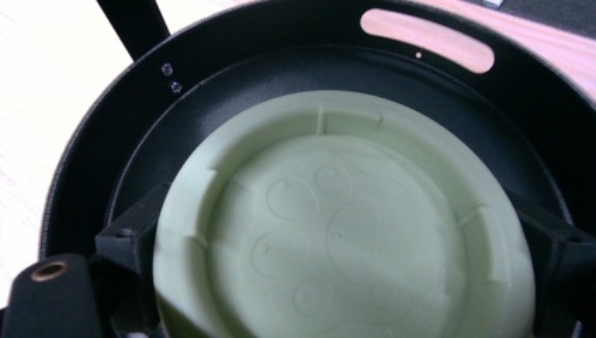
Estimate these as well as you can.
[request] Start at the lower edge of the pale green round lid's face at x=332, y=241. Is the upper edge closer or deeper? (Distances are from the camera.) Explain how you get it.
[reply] Normal (right, down, forward): [0.00, -0.40, -0.92]
Result: Deeper
